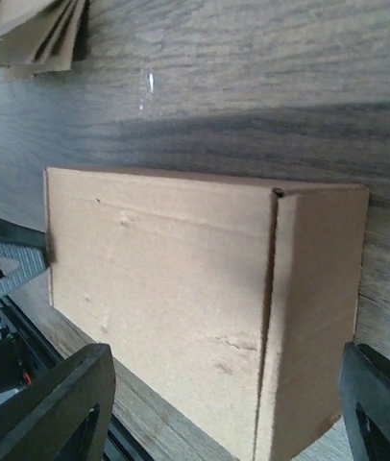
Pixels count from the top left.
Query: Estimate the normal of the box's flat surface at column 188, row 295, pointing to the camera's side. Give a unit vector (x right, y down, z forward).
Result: (-0.77, 0.09, -0.63)
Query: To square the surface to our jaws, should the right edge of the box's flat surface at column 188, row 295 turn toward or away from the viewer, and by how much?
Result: turn it 46 degrees away from the viewer
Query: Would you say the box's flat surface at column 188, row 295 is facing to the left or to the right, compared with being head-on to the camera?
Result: left
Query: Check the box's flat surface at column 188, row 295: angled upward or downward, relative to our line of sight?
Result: down
